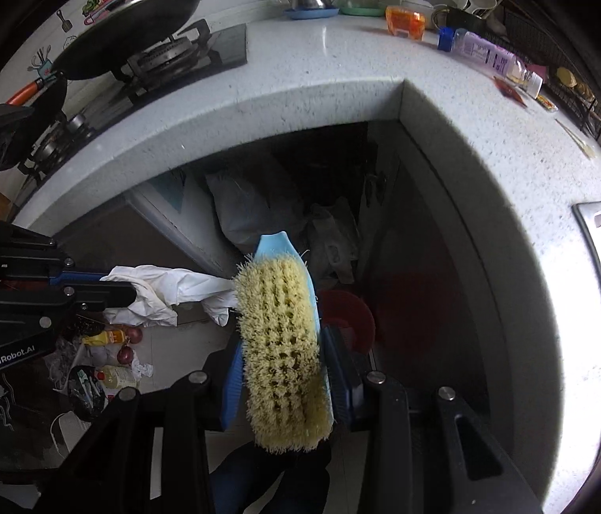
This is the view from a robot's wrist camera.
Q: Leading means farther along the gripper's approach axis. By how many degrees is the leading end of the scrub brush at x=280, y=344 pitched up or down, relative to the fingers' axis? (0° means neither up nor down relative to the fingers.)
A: up by 46°
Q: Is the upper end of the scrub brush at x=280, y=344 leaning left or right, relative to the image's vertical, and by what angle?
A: left by 7°
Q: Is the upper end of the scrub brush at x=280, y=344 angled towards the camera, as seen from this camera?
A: no
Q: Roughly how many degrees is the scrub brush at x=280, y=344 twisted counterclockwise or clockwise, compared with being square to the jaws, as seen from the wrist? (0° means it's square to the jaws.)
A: counterclockwise by 9°
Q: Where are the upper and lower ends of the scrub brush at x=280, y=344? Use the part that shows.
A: x=268, y=233 and x=293, y=452
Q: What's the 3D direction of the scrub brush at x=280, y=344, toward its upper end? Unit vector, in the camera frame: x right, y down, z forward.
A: x=-0.14, y=-0.85, z=0.51
